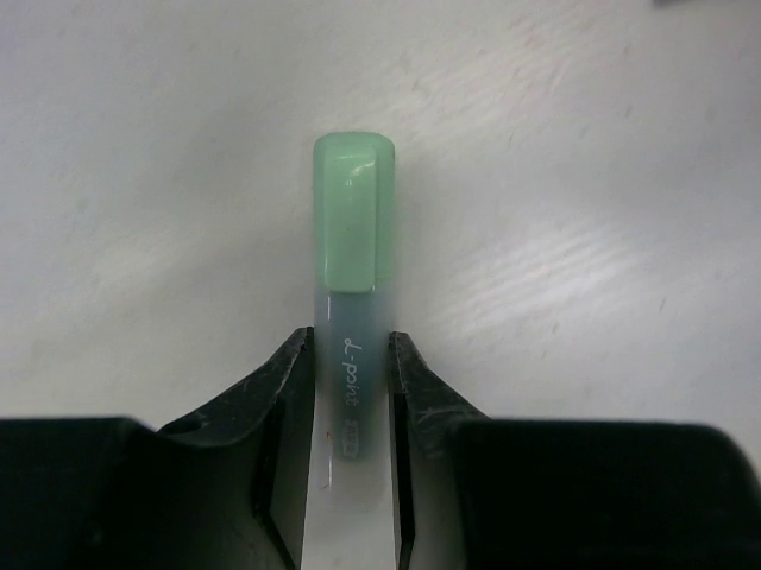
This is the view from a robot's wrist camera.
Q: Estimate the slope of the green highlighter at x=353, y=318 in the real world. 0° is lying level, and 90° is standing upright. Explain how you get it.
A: Ends: upper x=357, y=133; lower x=350, y=511
Axis, lower to upper (right, down, forward): x=0.04, y=-0.95, z=-0.31
Up: x=-0.04, y=0.22, z=-0.98
Result: 5°
